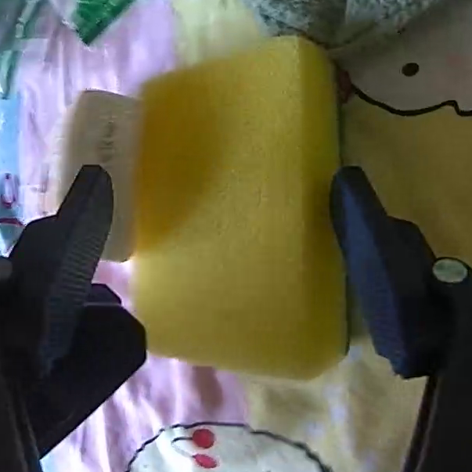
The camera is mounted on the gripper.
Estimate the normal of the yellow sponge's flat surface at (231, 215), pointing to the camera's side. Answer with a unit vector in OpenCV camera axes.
x=-0.52, y=0.01, z=-0.85
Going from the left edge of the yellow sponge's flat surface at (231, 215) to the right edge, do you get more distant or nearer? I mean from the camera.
nearer
